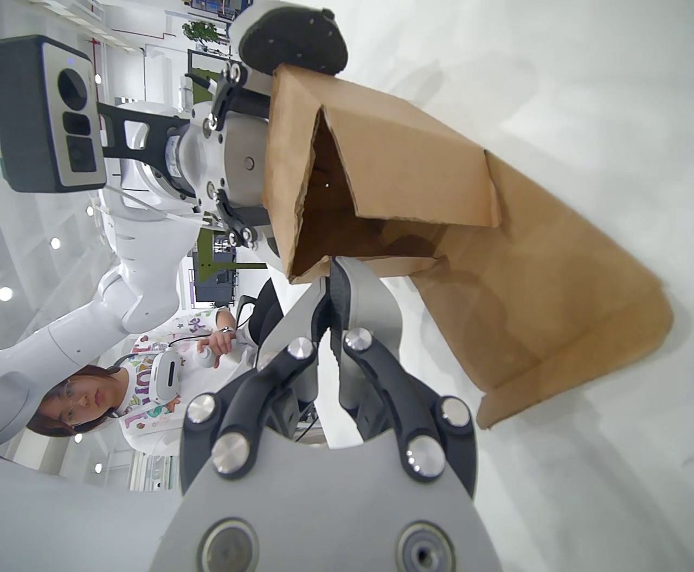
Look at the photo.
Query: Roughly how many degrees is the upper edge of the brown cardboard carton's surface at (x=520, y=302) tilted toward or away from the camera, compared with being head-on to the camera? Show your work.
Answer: Normal (right, down, forward): [-0.90, 0.06, -0.43]
Result: 7 deg toward
